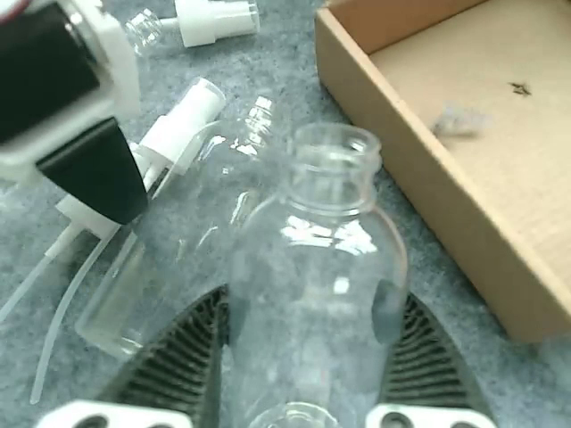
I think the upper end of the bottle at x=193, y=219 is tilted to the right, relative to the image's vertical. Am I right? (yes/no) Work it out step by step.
Ends: upper x=269, y=99; lower x=107, y=352
Result: Yes
